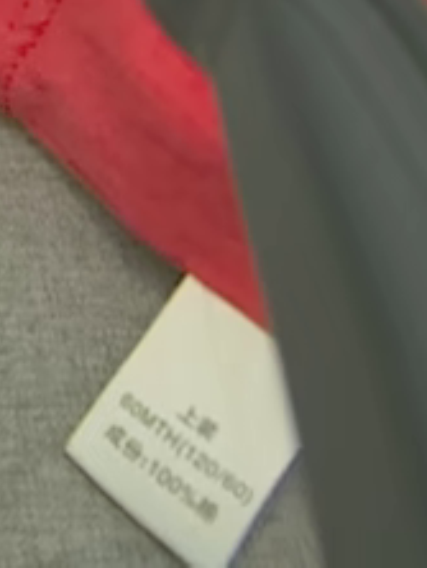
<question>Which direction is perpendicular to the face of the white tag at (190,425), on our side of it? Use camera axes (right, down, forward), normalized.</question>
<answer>x=0.23, y=-0.43, z=-0.87</answer>
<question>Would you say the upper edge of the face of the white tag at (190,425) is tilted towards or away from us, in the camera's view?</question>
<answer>Away</answer>
